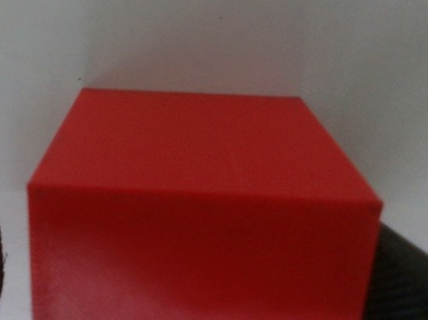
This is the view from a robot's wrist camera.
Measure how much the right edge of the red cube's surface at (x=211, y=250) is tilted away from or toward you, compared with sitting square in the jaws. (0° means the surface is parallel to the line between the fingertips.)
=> 1 degree toward me.
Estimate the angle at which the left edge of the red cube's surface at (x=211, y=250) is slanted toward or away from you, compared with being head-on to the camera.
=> 7 degrees toward me.
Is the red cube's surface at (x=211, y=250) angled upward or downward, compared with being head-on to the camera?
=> Downward.
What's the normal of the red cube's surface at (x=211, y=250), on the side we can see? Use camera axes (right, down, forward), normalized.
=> [0.12, 0.40, -0.91]
